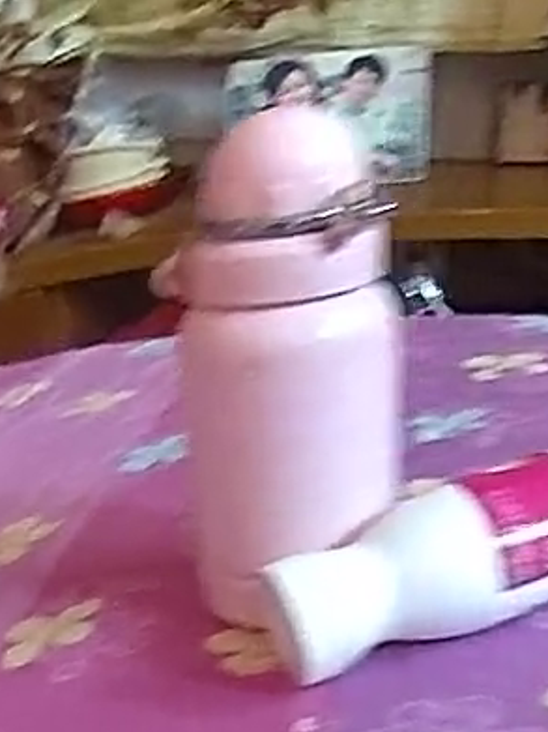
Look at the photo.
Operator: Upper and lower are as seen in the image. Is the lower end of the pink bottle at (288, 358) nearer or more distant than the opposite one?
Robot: more distant
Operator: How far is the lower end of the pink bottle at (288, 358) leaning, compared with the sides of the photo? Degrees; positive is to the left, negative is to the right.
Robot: -2
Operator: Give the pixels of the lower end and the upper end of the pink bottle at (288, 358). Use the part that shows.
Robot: (303, 614) and (289, 106)
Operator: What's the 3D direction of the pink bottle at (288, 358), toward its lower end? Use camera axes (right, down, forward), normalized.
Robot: (0.08, 0.98, 0.18)
